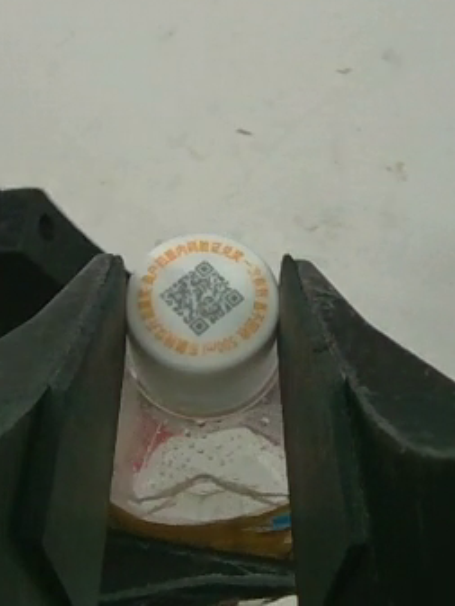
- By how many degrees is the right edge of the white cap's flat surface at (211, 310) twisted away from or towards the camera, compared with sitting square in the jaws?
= 0 deg
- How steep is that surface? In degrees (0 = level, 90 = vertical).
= 18 deg
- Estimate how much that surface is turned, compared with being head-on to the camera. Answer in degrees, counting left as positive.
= -1
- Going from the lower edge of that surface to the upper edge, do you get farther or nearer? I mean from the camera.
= farther
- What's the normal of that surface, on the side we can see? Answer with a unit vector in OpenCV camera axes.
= (0.03, -0.26, -0.97)
